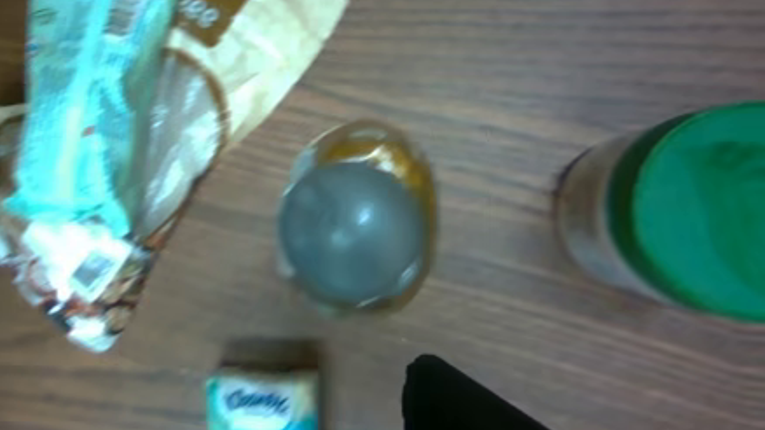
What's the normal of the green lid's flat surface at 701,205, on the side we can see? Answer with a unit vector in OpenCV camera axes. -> (0.00, -0.01, -1.00)
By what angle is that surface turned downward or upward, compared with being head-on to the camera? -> Up by 2°.
